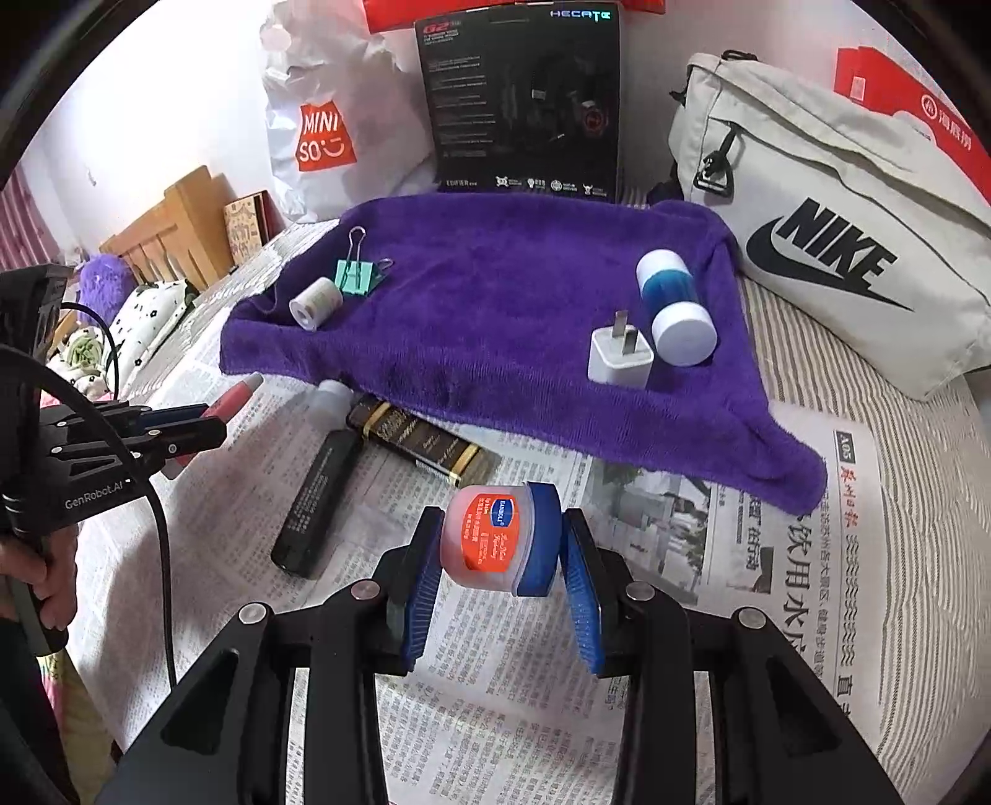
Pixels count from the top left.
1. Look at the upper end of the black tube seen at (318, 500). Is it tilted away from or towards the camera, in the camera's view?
Away from the camera
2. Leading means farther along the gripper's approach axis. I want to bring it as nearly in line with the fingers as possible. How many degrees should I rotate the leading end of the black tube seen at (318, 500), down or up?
Turn it 38 deg down
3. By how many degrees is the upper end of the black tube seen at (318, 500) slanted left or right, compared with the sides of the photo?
23 deg right
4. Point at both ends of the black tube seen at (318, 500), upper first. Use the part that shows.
(351, 427) and (289, 574)
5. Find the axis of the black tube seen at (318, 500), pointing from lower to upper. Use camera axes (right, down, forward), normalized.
[0.19, -0.75, 0.63]
